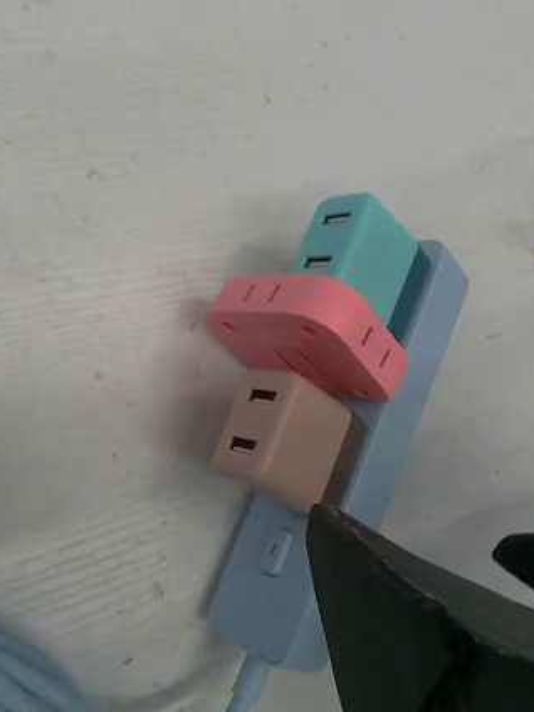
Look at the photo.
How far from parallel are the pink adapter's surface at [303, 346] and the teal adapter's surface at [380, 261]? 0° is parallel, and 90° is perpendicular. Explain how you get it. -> Normal (right, down, forward): (-0.46, 0.80, -0.38)
Other normal: (0.66, 0.04, -0.75)
Result: 89°
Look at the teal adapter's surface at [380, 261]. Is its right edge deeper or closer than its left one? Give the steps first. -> Normal (right, down, forward): (0.66, 0.04, -0.75)
Result: deeper
